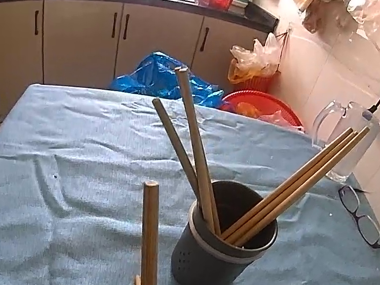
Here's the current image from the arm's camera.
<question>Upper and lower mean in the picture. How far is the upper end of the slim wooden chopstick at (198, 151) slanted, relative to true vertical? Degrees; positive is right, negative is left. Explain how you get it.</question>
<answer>Ends: upper (180, 67); lower (212, 236)
Axis, lower to upper (right, down, forward): x=-0.18, y=-0.91, z=-0.38
Up: x=0.27, y=-0.79, z=-0.55
Result: -28</answer>
